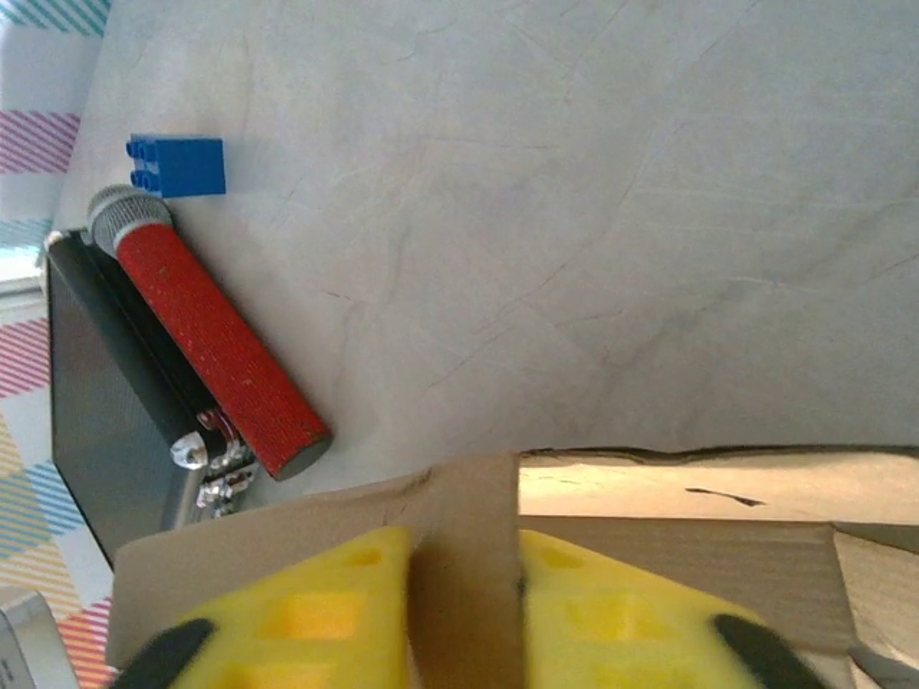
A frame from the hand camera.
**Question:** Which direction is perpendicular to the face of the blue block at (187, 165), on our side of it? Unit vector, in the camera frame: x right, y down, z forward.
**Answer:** x=0.78, y=0.32, z=-0.54

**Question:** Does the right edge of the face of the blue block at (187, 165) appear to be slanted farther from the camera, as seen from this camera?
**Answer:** yes

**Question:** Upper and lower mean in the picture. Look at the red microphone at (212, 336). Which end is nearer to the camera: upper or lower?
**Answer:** the lower end

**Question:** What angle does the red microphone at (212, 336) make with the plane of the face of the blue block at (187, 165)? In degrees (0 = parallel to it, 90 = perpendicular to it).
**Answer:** 60 deg

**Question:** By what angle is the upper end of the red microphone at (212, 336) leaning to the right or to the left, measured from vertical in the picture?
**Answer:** to the left by 36 deg

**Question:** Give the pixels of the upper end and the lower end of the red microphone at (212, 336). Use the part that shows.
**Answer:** (104, 189) and (308, 466)

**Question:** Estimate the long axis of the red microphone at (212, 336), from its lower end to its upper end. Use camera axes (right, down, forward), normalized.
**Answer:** x=-0.64, y=-0.72, z=0.26

